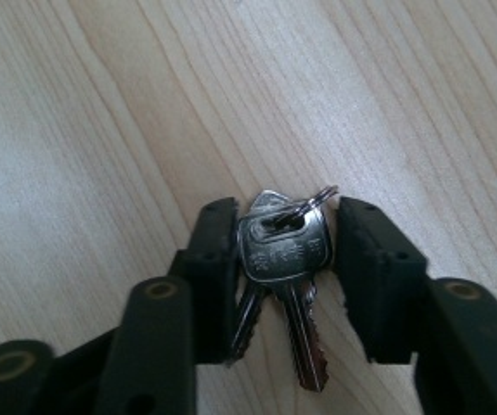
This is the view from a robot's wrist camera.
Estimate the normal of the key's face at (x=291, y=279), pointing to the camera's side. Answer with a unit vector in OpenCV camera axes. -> (0.04, 0.03, -1.00)
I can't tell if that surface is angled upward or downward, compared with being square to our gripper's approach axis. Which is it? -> Upward.
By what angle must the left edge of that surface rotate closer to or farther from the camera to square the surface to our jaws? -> Turn it farther from the camera by 3°.
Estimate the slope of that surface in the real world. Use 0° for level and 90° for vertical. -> 5°.
